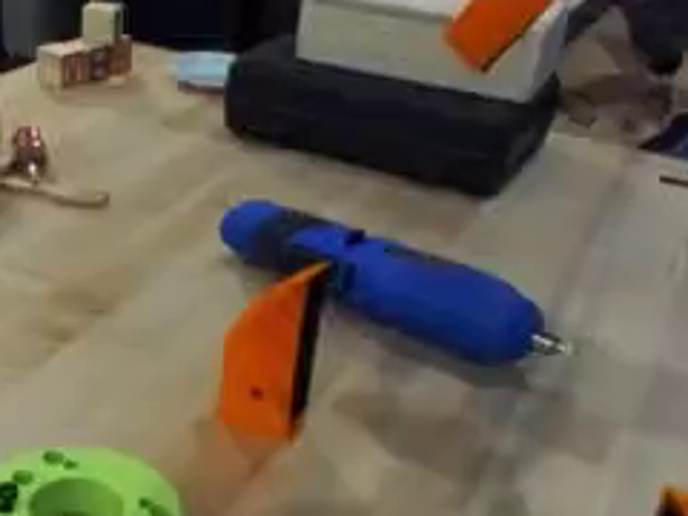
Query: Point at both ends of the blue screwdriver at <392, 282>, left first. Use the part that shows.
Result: <226, 211> and <566, 356>
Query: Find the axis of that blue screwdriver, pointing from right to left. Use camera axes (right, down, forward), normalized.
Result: x=-0.80, y=-0.35, z=0.49
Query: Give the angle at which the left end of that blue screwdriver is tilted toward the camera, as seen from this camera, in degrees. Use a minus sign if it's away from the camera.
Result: -27
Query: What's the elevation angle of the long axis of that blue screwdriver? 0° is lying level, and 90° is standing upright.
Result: 0°.
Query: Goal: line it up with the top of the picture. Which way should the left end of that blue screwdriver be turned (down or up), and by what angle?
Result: Turn it down by 23°.
